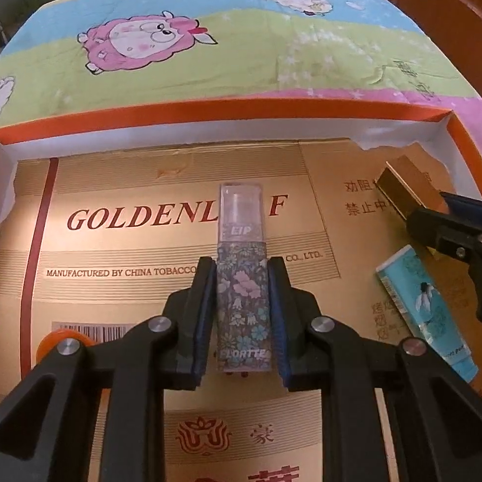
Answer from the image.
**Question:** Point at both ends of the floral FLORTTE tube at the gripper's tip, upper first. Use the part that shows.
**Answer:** <242, 182> and <245, 374>

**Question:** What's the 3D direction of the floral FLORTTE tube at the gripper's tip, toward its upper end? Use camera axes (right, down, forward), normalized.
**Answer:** (-0.01, -0.88, 0.48)

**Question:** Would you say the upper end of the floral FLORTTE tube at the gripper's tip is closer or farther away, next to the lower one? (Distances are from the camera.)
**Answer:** farther away

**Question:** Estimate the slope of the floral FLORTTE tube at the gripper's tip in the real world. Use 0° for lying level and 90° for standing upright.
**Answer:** 5 degrees

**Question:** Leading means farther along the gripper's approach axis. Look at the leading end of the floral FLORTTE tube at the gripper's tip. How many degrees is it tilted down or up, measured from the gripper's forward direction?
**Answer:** up by 36 degrees

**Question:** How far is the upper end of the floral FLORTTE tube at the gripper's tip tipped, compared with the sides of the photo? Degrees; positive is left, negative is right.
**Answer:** 1

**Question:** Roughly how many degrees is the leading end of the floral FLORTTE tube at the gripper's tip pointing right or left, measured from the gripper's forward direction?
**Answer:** left by 1 degree

